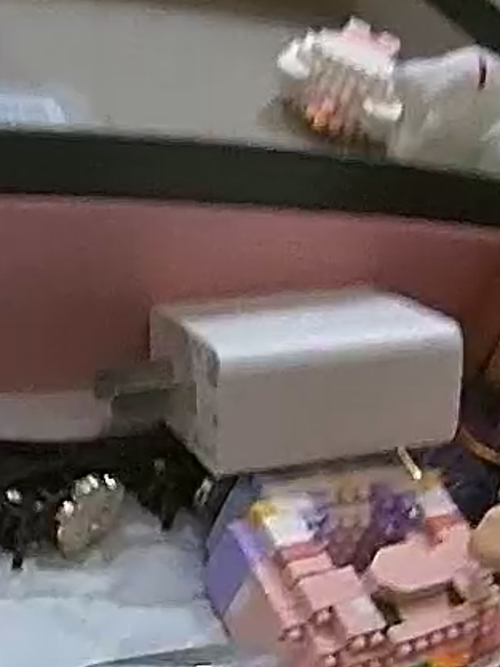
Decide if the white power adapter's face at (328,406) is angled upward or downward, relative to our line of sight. Down
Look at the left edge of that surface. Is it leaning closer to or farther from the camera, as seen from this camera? Closer
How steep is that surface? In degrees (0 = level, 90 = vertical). 63°
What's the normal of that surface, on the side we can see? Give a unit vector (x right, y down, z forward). [0.40, 0.26, -0.88]
